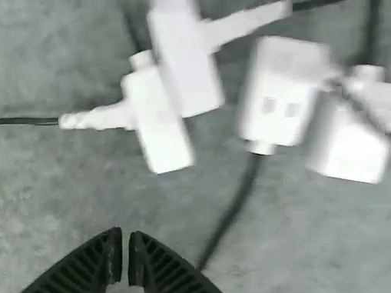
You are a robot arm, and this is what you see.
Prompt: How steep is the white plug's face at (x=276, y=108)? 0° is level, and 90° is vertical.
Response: 6 degrees

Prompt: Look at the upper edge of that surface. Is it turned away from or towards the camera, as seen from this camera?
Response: towards the camera

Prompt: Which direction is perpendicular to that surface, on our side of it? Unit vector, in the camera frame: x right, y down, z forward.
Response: x=0.02, y=0.28, z=-0.96

